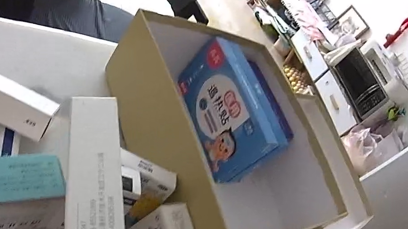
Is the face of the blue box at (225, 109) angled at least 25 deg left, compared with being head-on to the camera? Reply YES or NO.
YES
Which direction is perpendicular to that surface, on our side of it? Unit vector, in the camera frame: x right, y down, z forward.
x=-0.72, y=-0.04, z=-0.70
